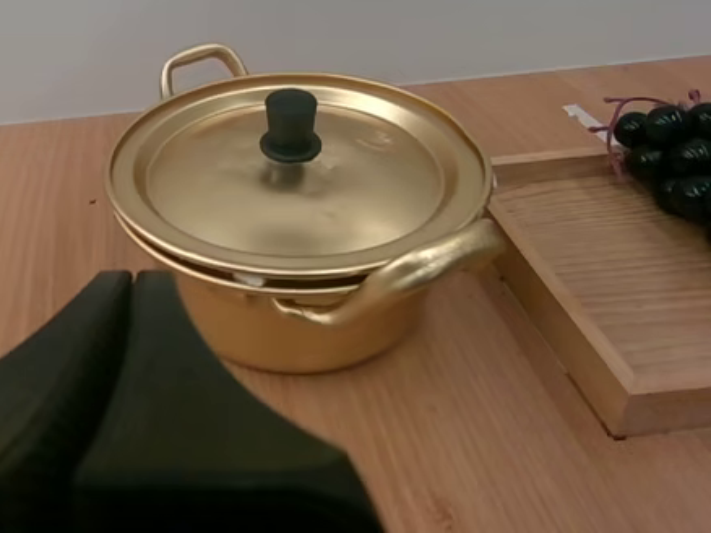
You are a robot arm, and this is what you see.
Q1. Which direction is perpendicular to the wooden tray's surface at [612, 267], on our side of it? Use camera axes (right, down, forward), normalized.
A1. x=0.06, y=-0.75, z=-0.66

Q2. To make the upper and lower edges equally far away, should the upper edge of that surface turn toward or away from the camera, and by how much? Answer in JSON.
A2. {"turn": "toward", "degrees": 52}

